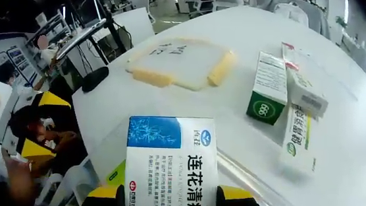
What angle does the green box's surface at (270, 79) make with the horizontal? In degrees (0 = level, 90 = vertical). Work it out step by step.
Normal (right, down, forward): (-0.16, -0.65, -0.74)
Up: (-0.17, -0.65, -0.74)
Result: 1 degree
